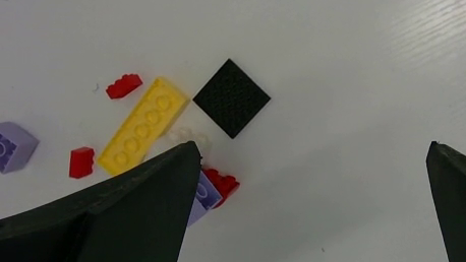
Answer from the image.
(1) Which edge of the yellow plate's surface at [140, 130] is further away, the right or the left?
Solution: Left.
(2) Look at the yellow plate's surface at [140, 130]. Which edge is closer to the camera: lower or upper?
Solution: Upper.
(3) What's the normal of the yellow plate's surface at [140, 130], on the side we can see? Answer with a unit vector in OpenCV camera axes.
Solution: [-0.33, 0.16, -0.93]
